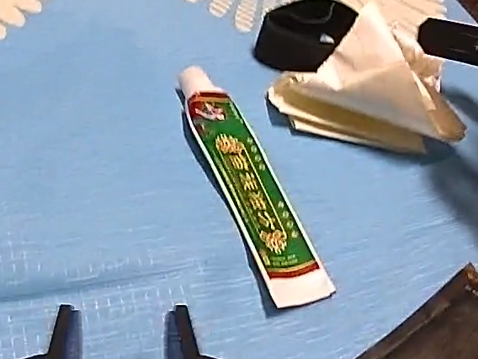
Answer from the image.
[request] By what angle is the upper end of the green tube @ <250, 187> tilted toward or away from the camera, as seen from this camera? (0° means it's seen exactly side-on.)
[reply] 26 degrees away from the camera
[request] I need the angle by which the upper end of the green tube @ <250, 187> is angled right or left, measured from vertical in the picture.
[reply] 27 degrees left
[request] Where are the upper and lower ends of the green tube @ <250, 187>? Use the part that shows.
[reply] <187, 68> and <307, 308>
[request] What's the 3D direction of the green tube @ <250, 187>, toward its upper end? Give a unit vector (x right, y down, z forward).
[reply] x=-0.40, y=-0.80, z=0.44
